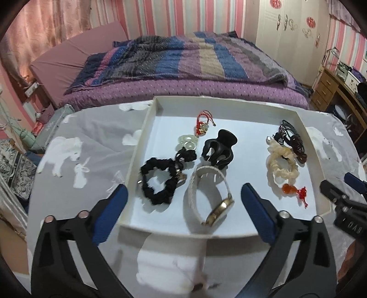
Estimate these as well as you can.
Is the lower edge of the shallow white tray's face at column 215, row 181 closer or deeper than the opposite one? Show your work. Normal (right, down, forward): (-0.02, -0.55, -0.83)
Result: Closer.
